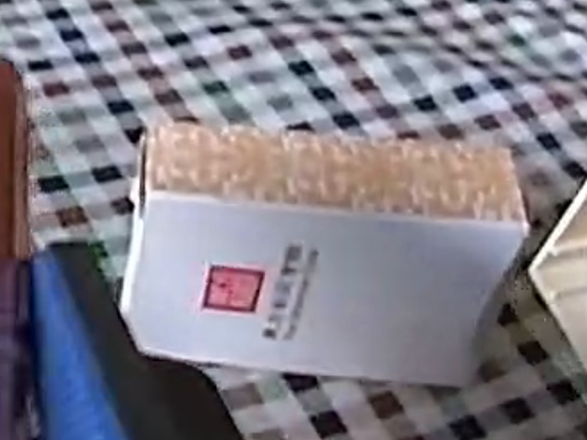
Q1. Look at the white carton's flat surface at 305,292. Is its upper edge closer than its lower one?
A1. Yes

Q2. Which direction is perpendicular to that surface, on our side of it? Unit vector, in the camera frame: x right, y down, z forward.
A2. [0.07, 0.57, -0.82]

